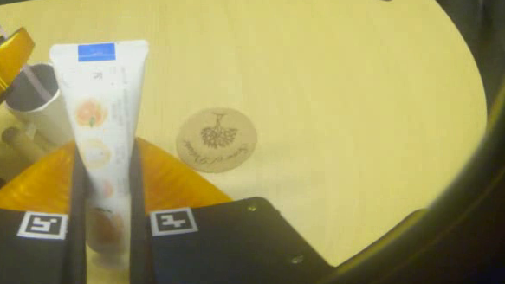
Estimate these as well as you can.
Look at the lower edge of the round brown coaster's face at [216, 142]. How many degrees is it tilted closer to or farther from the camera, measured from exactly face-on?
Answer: Closer to the camera by 20 deg.
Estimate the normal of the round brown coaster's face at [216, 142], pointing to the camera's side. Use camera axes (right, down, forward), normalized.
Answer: (0.14, -0.34, -0.93)
